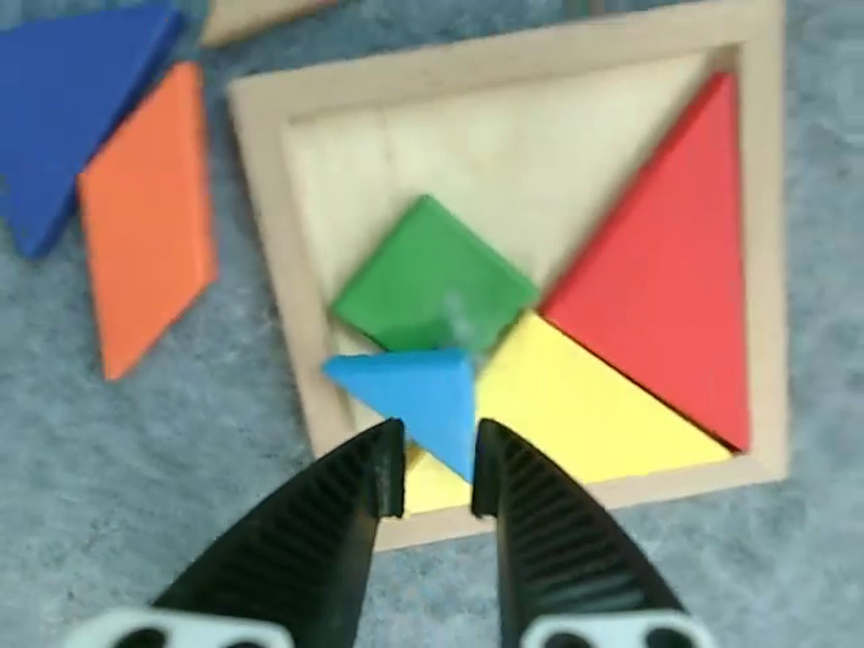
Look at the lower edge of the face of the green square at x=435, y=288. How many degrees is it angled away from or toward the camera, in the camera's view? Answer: 10° away from the camera.
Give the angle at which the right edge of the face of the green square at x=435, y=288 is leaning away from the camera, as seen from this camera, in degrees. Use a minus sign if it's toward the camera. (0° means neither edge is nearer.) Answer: 1
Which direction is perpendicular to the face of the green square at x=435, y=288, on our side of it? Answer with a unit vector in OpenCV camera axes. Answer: [0.01, 0.24, -0.97]
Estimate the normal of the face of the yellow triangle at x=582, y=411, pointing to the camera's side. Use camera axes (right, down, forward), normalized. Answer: [0.02, 0.25, -0.97]
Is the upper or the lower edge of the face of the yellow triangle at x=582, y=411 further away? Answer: The lower edge.
